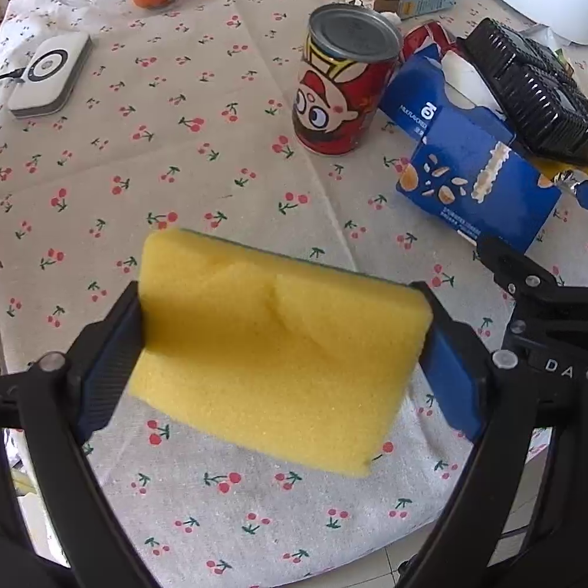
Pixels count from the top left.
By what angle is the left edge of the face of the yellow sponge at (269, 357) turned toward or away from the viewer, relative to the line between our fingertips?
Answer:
away by 10°
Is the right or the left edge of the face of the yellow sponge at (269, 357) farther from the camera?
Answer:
left
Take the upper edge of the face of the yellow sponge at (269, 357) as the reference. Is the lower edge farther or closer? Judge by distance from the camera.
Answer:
farther
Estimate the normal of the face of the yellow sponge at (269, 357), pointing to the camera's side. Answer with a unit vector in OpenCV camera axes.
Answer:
[-0.12, 0.22, -0.97]
